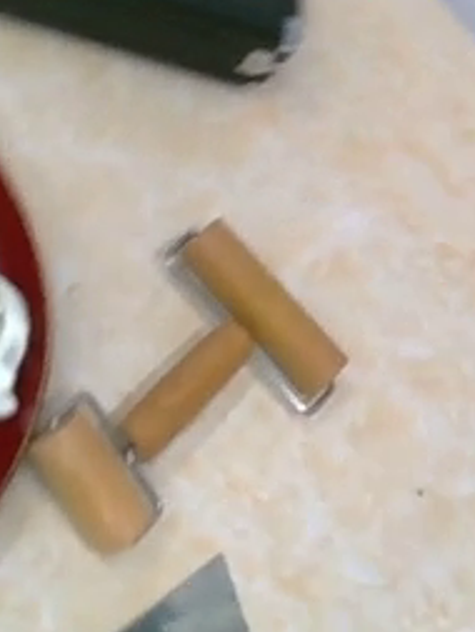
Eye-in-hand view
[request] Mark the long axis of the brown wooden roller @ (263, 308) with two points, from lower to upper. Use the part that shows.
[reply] (332, 387) and (195, 230)
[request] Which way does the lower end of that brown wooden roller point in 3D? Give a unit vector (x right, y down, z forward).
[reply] (0.66, 0.75, 0.03)
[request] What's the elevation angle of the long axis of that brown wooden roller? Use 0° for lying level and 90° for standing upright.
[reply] 0 degrees
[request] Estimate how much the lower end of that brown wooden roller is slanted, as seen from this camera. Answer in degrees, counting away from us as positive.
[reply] 2
